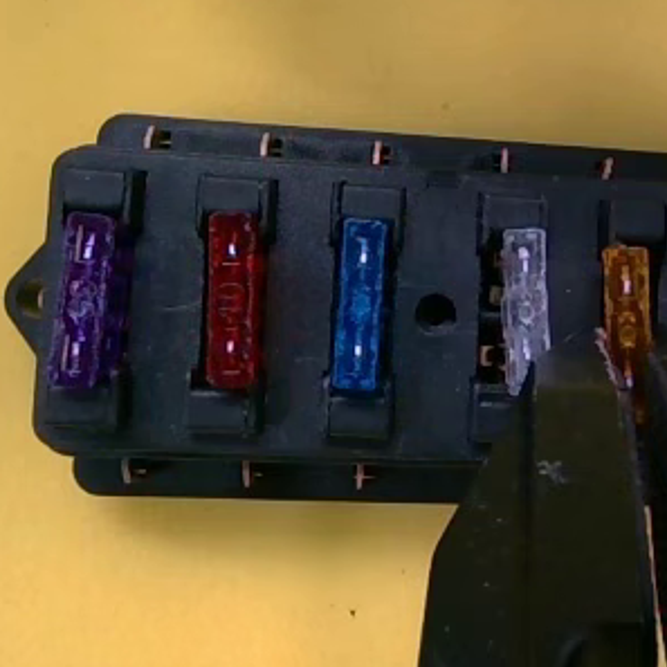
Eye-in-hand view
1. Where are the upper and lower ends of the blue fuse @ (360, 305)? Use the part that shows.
(367, 219) and (353, 392)
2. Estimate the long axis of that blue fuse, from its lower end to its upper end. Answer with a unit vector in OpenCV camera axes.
(0.08, -0.99, 0.07)
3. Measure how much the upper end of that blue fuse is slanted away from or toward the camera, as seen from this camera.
6 degrees away from the camera
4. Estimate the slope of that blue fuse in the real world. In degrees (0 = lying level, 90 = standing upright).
3 degrees
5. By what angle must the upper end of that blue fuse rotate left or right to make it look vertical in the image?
turn it 5 degrees left
